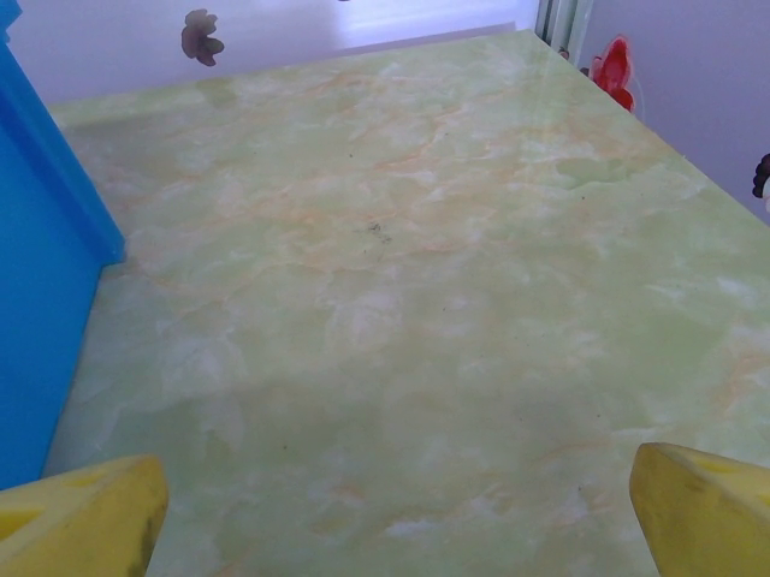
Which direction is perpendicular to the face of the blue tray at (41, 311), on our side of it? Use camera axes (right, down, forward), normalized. x=0.98, y=-0.13, z=0.17
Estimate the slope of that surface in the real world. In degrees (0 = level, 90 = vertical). 84°
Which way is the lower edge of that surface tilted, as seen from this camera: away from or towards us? towards us
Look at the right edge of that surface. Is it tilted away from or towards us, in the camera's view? away from us
